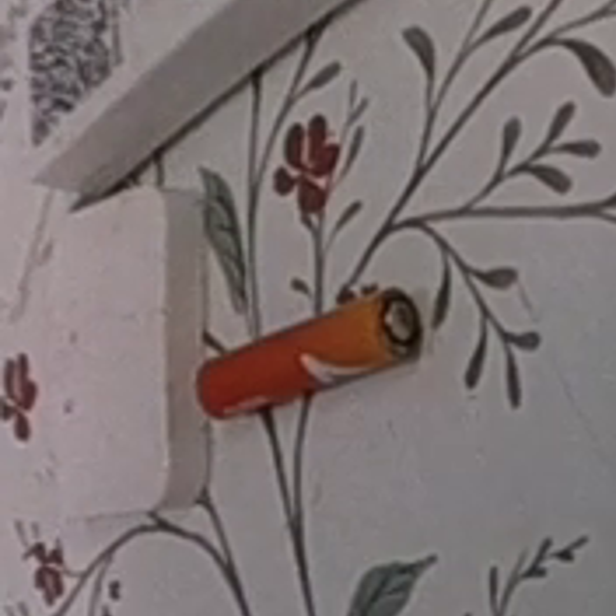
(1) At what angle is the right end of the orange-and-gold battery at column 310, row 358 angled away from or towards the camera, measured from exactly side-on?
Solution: 45 degrees towards
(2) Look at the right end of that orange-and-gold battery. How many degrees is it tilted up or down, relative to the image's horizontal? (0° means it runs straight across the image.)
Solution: 21 degrees up
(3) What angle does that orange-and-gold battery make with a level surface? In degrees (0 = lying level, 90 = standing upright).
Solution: 1 degree
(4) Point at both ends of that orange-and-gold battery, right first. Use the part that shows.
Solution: column 420, row 317 and column 200, row 400
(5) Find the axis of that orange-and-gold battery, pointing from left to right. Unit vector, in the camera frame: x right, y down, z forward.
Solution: (0.67, -0.24, -0.70)
